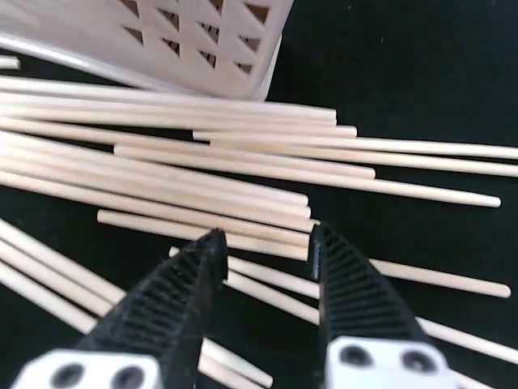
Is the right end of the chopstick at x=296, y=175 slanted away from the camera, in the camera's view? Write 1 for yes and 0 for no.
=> 1
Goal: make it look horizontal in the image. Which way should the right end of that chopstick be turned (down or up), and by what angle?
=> turn it up by 8°
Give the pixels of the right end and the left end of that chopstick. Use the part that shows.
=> x=500, y=202 and x=114, y=150
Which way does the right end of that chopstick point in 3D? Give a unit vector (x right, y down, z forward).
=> (0.98, 0.13, 0.12)
